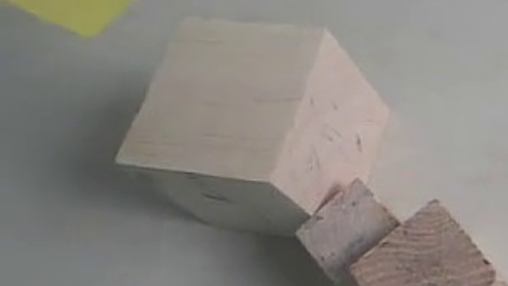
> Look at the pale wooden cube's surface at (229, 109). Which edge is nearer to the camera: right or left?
the right edge
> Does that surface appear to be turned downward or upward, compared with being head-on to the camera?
upward
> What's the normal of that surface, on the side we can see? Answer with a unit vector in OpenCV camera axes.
(-0.50, -0.45, -0.74)
